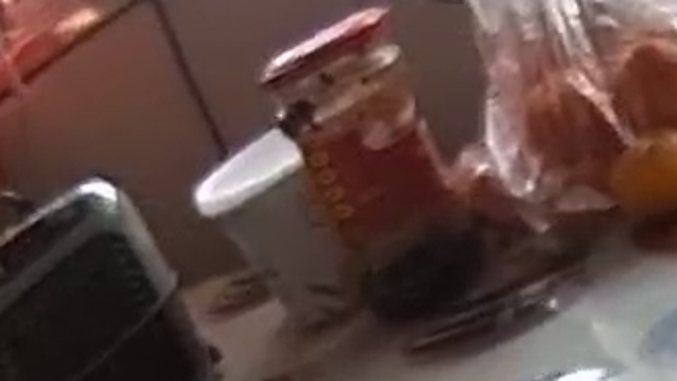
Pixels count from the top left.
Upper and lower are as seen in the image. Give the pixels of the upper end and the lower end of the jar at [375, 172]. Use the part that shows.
[314, 33] and [441, 310]
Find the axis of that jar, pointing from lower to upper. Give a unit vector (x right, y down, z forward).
[-0.46, -0.86, -0.22]
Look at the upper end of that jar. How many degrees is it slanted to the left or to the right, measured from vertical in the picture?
25 deg to the left
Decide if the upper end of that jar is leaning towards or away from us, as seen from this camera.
towards us
